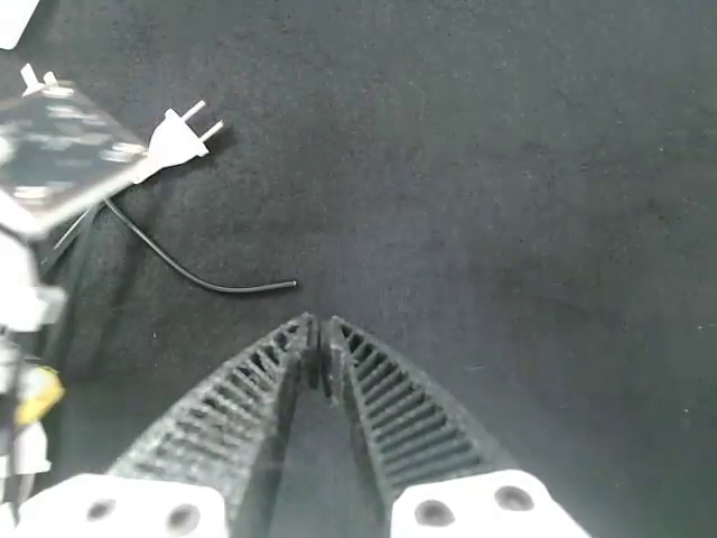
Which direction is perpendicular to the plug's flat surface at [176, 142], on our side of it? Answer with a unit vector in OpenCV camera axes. [0.06, -0.15, -0.99]
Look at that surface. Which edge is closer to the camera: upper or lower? lower
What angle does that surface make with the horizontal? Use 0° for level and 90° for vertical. 2 degrees
